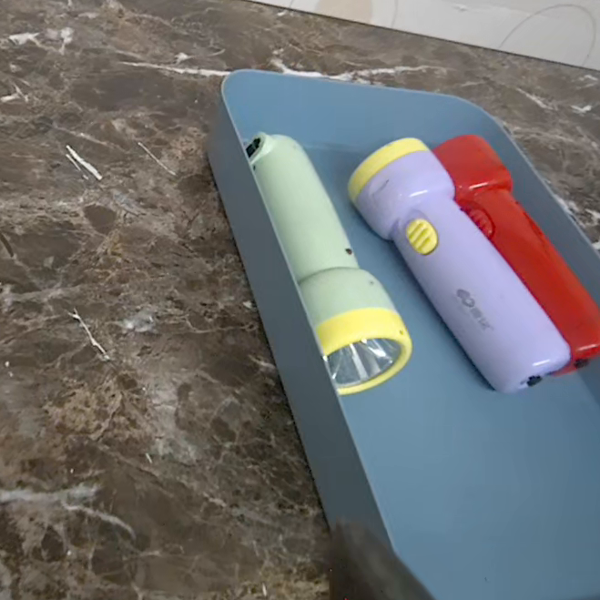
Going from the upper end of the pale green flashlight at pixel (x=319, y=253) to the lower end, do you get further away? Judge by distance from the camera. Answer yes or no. no
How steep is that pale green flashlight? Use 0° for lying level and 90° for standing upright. 4°
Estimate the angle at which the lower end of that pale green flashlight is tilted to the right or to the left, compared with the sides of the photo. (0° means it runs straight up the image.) 25° right
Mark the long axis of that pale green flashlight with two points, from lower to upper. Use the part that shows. (x=380, y=384) and (x=263, y=132)
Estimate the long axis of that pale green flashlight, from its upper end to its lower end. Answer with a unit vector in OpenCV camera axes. x=0.32, y=0.78, z=-0.54
